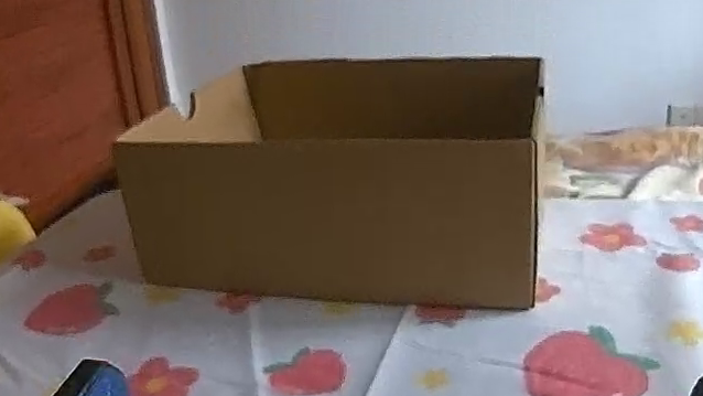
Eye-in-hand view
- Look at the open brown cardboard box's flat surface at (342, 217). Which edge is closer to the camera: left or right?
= Right
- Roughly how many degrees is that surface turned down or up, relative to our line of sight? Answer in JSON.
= {"direction": "down", "degrees": 30}
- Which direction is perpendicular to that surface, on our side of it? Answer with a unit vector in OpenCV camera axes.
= (-0.27, 0.45, -0.85)
